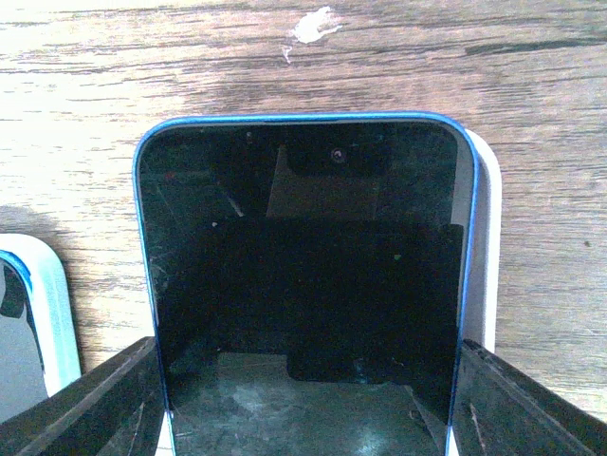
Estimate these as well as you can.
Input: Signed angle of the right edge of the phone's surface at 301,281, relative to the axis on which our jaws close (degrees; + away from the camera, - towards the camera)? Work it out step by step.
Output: Normal (right, down, forward): x=-0.07, y=0.24, z=-0.97
Line between the fingertips: x=1.00, y=0.00, z=-0.01
Result: -3
